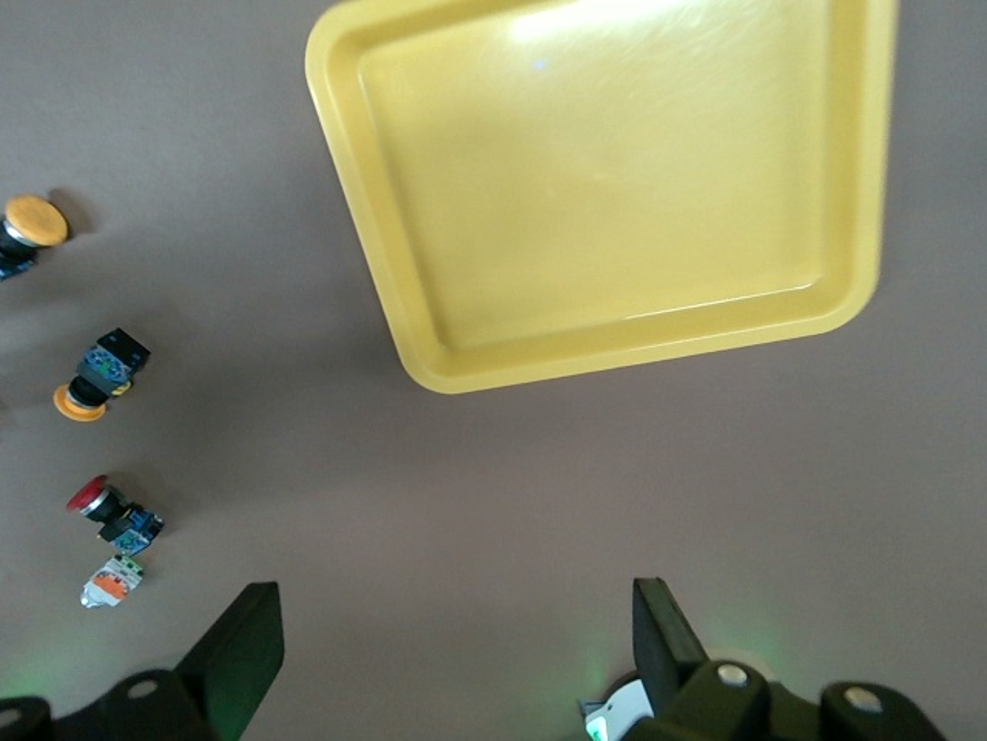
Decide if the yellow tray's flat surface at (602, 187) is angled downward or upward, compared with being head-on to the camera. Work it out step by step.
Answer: Normal (right, down, forward): x=-0.09, y=0.47, z=-0.88
Result: down
